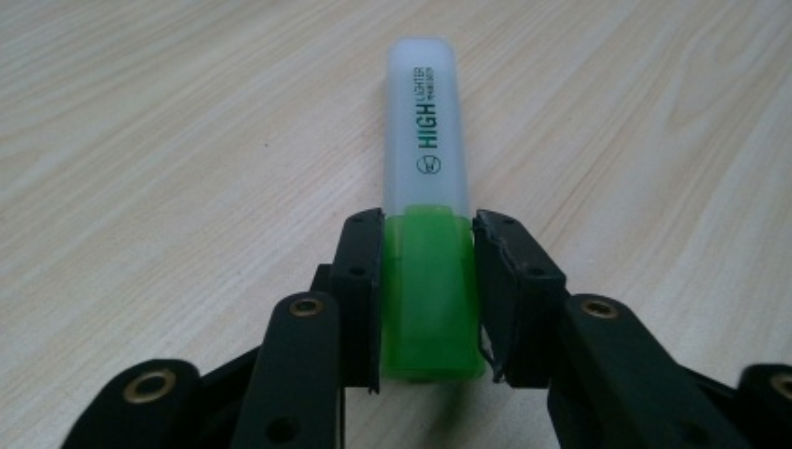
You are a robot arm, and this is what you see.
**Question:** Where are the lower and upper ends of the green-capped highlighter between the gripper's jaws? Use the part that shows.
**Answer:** (432, 378) and (422, 38)

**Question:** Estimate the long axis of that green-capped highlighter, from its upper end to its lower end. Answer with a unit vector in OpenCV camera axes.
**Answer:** [-0.01, 0.87, -0.48]

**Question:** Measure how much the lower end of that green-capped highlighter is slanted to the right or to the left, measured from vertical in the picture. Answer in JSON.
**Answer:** {"direction": "right", "degrees": 2}

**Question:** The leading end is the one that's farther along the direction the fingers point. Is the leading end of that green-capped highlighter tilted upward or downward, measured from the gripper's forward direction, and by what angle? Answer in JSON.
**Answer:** {"direction": "up", "degrees": 44}

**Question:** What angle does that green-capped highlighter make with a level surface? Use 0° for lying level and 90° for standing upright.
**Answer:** 3 deg

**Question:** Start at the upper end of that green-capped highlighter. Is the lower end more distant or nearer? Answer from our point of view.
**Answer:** nearer

